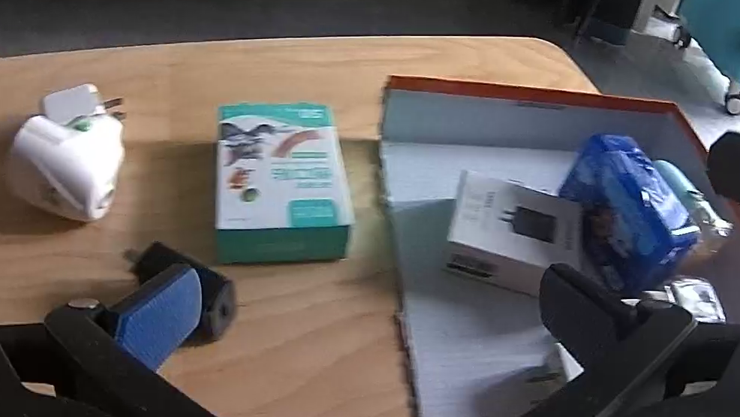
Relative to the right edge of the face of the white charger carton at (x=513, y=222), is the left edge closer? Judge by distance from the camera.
yes
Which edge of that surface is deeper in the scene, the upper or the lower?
upper
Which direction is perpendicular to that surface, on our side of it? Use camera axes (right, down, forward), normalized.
[0.13, -0.64, -0.76]
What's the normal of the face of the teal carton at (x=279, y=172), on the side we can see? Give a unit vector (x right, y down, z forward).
[0.12, -0.66, -0.74]
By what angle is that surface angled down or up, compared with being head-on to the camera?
45 deg up
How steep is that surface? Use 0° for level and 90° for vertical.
0 deg
